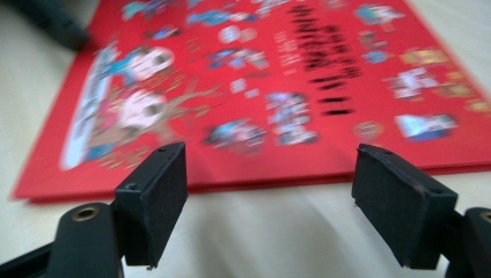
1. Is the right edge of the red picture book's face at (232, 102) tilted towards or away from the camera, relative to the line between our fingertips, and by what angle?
0 deg
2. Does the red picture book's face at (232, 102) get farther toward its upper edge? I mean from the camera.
Yes
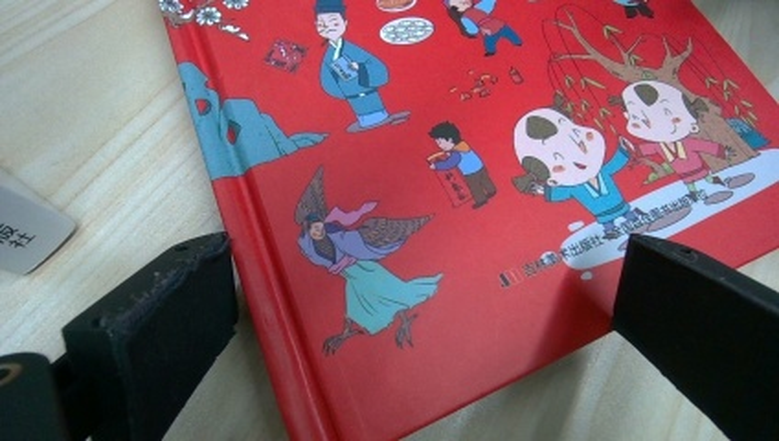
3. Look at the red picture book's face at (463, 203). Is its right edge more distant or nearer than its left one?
More distant
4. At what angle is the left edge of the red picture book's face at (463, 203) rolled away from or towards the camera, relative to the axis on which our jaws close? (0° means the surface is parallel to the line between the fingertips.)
6 deg towards
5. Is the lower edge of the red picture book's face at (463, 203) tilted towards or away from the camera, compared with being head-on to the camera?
Towards
